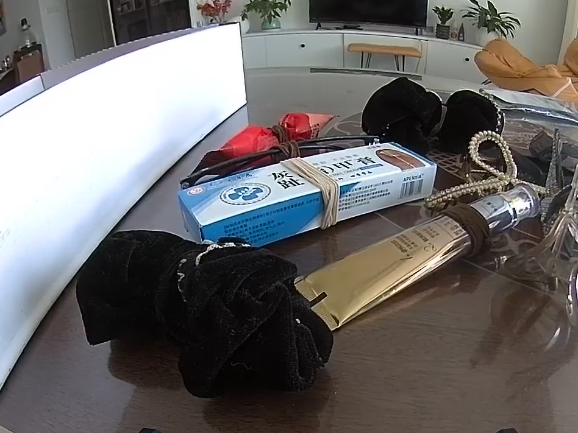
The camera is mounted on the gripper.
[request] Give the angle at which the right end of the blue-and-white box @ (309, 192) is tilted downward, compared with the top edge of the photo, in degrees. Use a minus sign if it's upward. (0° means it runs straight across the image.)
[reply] -14
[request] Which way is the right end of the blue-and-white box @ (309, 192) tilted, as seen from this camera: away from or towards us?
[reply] Away
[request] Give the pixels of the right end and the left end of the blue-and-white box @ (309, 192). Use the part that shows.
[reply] (436, 166) and (185, 229)
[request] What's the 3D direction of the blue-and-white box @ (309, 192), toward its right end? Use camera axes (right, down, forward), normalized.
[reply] x=0.87, y=-0.25, z=0.42
